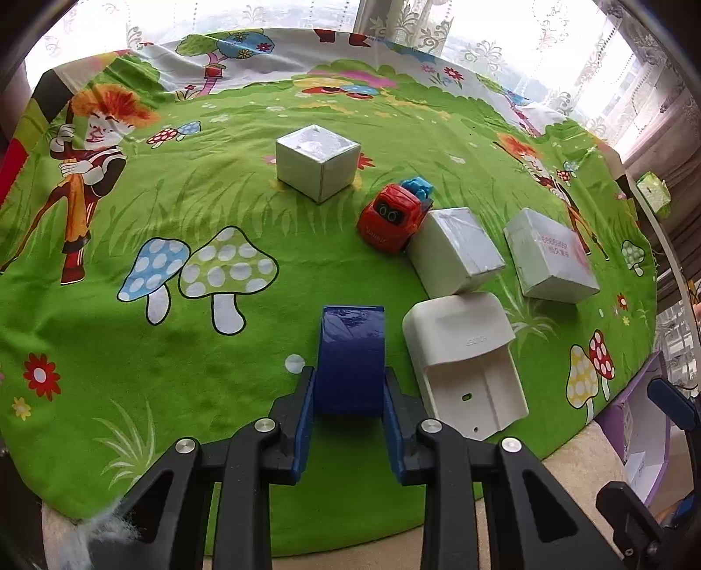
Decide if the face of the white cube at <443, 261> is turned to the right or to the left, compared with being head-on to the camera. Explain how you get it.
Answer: Normal (right, down, forward): (-0.91, 0.23, -0.36)
Result: left
